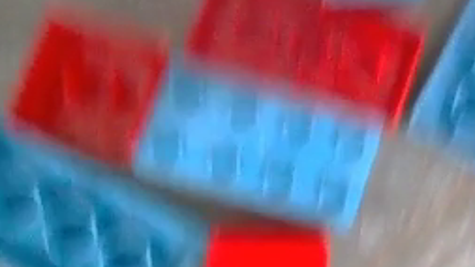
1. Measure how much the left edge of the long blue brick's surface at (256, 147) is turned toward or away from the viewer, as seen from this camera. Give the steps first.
Normal (right, down, forward): x=-0.06, y=-0.01, z=-1.00
Result: Away by 2°.
